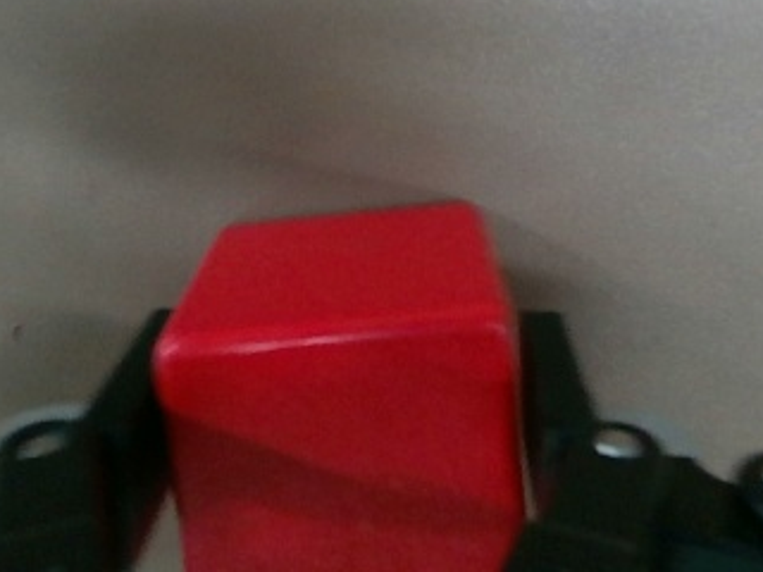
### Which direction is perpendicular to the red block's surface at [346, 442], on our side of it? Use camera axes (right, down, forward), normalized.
[-0.02, 0.42, -0.91]

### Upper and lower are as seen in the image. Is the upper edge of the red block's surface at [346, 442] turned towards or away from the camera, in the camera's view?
towards the camera

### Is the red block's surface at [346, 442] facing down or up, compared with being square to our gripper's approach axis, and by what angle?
down by 3°

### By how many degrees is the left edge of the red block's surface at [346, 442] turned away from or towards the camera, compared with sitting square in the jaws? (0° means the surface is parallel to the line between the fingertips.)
towards the camera by 1°

